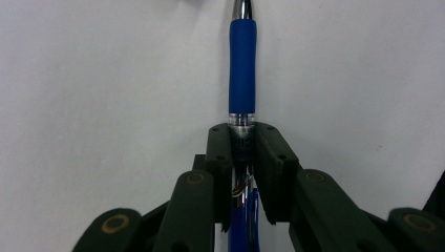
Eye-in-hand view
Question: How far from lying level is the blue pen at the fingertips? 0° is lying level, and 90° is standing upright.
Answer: 1 deg

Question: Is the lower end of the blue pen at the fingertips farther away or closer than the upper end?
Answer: farther away

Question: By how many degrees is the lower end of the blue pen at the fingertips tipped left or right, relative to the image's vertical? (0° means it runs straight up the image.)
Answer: 2 deg right

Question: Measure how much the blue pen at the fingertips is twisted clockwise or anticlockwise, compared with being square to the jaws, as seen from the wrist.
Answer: 2 deg anticlockwise

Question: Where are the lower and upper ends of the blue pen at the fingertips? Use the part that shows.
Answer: (246, 251) and (239, 0)

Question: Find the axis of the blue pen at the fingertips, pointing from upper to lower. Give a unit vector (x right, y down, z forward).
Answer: x=0.04, y=0.99, z=0.16

